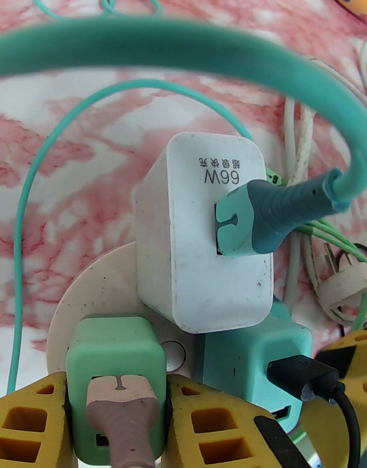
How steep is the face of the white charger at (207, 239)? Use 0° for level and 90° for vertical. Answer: 0°.
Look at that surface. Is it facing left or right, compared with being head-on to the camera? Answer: Right.
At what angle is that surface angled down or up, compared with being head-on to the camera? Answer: 3° up.
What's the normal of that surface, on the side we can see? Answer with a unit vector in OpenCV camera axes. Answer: (0.31, -0.07, -0.95)
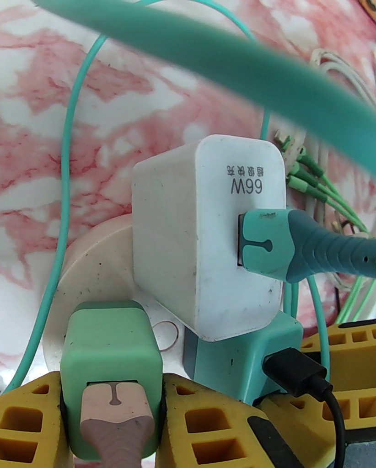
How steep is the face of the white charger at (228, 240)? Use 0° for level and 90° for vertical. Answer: 2°.
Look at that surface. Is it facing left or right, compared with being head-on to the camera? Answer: Right.
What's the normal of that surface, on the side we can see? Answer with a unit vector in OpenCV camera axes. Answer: (0.40, 0.09, -0.91)
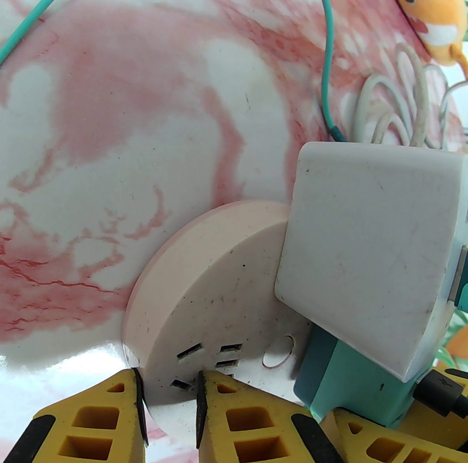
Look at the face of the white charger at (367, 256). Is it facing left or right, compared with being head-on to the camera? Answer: Left.
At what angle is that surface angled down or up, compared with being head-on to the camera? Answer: 5° down.
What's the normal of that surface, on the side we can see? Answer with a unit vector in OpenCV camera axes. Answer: (-0.78, 0.03, -0.62)
